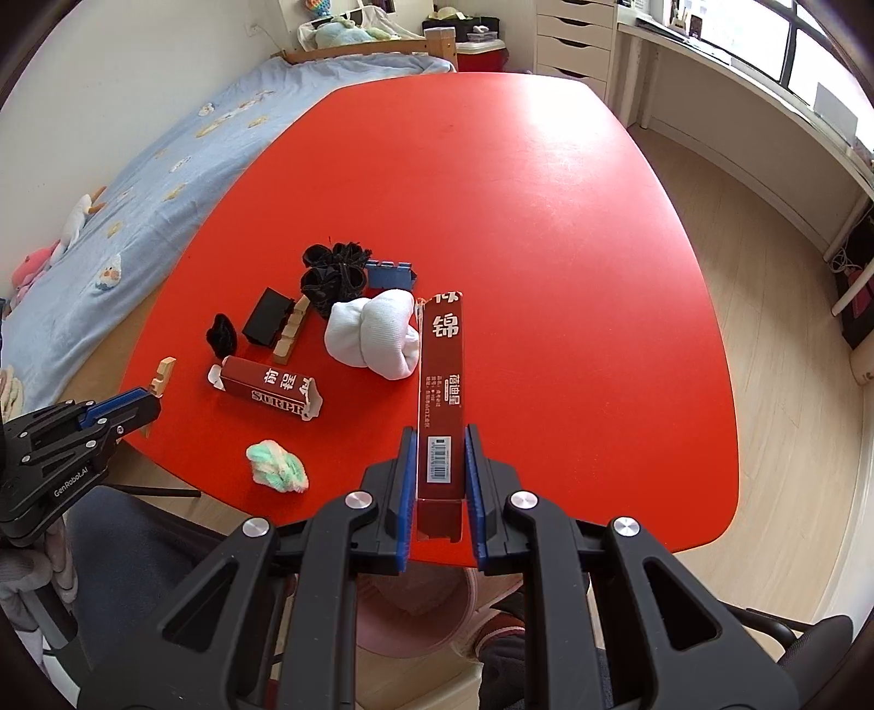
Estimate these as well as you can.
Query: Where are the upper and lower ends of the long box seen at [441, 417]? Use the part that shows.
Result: [442, 290] and [440, 542]
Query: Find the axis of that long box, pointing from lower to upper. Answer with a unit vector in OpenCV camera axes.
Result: (0.01, -0.93, 0.37)
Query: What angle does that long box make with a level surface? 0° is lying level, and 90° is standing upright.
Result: 6 degrees
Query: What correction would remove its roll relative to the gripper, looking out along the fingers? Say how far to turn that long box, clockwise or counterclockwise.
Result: turn it 1 degree counterclockwise
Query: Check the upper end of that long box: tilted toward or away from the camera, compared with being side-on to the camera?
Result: away from the camera
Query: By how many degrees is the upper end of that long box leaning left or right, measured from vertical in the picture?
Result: 1 degree right
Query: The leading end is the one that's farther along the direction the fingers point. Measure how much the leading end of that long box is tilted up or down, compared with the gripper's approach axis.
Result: 53 degrees up
